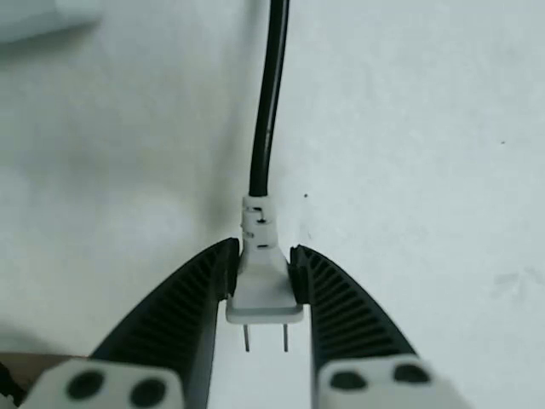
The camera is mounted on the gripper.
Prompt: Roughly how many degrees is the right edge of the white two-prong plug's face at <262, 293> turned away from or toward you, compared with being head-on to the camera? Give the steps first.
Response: Normal (right, down, forward): (-0.05, -0.19, -0.98)
Result: 4° toward

